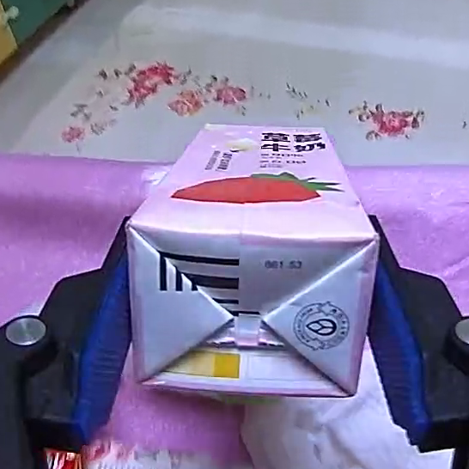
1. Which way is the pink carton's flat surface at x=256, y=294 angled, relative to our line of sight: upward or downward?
downward
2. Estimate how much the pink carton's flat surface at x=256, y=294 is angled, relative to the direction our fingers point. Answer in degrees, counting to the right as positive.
-5
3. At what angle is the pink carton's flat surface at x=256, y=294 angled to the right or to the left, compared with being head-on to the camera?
to the left by 4°
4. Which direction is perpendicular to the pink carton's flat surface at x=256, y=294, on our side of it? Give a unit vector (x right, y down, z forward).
x=-0.11, y=0.16, z=-0.98
